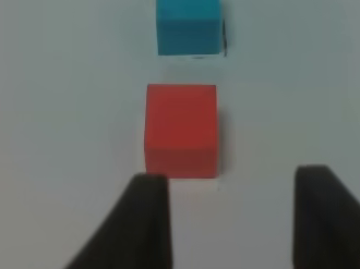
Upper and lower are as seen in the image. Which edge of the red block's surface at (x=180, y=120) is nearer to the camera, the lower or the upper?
lower

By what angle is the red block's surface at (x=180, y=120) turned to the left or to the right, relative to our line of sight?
1° right

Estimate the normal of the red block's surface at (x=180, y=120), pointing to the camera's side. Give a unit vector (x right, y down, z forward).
x=0.02, y=-0.44, z=-0.90

